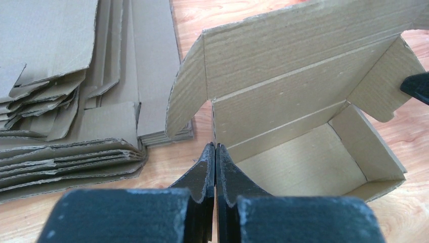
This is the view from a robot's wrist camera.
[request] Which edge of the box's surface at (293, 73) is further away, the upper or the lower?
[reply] Lower
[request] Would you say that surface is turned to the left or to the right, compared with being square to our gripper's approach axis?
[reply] Right
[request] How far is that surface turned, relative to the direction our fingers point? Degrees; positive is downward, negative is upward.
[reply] 7
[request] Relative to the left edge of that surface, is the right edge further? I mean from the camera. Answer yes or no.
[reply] Yes
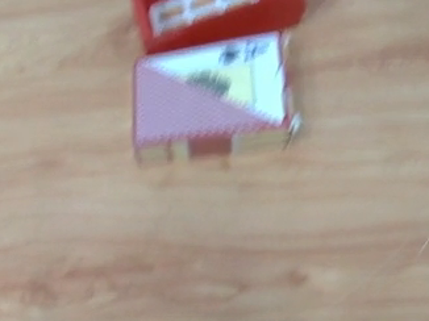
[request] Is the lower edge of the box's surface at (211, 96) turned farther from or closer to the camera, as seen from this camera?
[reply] Closer
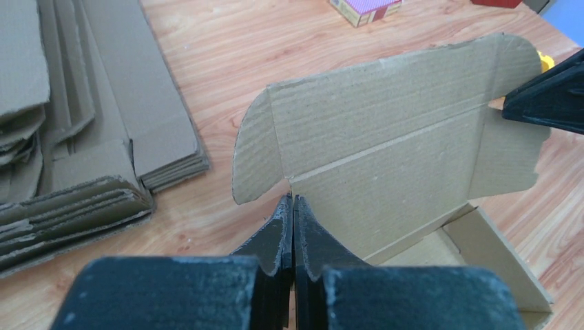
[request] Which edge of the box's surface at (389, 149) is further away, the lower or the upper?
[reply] Lower
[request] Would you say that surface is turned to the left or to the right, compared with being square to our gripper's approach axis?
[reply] Right
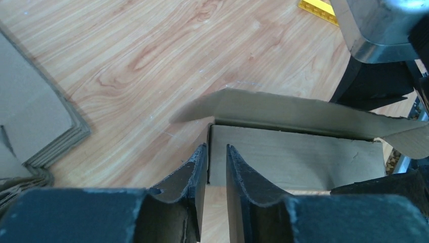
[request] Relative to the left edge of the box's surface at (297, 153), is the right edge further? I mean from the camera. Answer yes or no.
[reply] Yes
